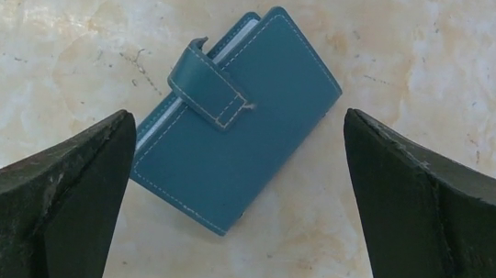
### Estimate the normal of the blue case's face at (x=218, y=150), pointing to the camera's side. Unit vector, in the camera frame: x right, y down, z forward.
(0.37, 0.48, -0.79)

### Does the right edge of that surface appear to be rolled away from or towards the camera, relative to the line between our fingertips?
away

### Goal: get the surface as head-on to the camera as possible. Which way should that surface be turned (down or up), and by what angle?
turn it 32° up

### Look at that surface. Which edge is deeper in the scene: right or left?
right

